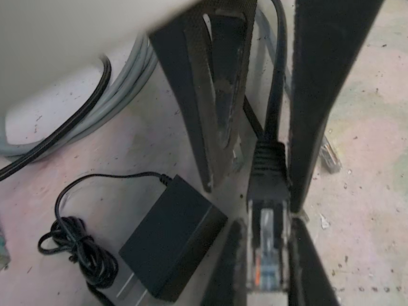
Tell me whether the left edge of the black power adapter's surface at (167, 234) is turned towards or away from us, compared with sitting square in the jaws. Away from us
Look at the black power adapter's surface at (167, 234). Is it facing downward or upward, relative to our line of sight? Upward
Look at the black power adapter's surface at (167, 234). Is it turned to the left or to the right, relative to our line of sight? To the left
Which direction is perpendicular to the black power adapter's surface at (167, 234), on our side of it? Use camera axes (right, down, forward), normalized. [-0.40, -0.41, -0.82]
